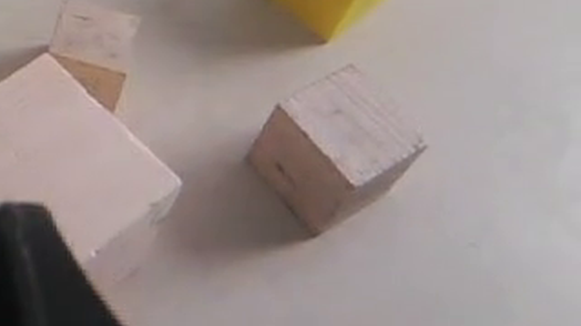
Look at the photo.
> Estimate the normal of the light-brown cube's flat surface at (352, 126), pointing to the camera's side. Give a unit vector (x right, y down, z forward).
x=0.35, y=-0.51, z=-0.78
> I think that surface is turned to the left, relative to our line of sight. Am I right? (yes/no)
No.
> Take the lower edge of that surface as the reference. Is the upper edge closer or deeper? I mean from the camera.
Deeper.
